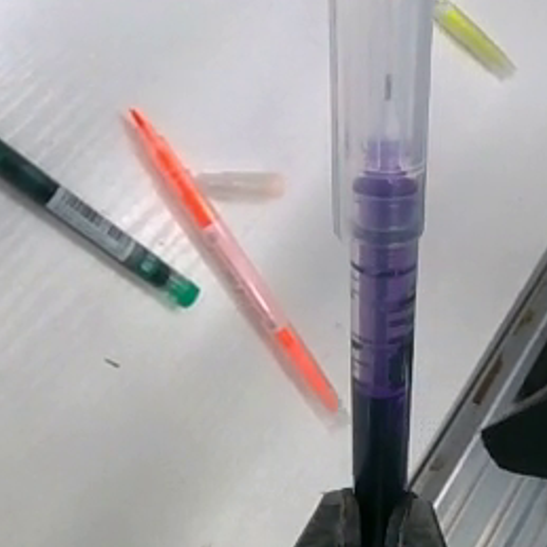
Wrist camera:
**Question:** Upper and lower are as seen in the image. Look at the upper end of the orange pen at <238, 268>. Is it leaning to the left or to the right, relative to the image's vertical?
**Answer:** Left

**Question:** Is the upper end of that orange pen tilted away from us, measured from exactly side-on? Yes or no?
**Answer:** No

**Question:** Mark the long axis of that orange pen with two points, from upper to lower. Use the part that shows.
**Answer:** <131, 109> and <334, 412>

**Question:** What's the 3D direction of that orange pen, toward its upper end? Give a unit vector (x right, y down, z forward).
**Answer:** x=-0.51, y=-0.80, z=-0.32

